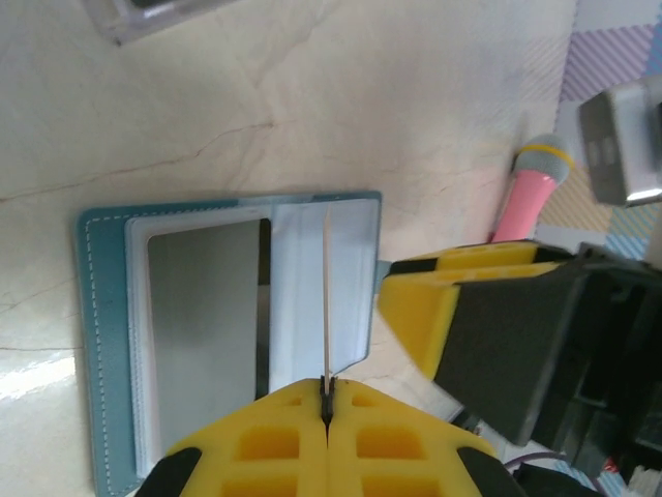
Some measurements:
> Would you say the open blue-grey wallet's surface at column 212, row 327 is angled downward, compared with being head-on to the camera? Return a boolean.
True
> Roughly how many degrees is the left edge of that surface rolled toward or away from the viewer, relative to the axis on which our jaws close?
50° toward.
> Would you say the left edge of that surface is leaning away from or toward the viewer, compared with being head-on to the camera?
Toward.
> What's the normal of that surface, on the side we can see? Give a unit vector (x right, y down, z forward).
(0.78, 0.19, -0.60)
